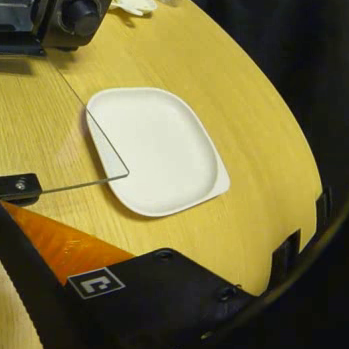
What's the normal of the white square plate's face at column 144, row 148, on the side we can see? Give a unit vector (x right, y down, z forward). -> x=0.61, y=-0.42, z=-0.68
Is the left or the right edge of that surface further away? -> Right.
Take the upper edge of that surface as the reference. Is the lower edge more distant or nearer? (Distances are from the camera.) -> Nearer.
